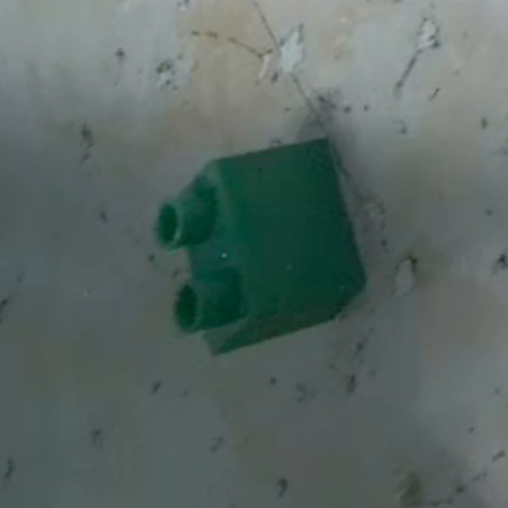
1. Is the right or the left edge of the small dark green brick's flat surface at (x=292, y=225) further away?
right
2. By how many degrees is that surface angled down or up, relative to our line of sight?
19° up
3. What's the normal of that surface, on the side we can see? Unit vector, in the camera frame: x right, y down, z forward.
[0.32, -0.29, -0.90]
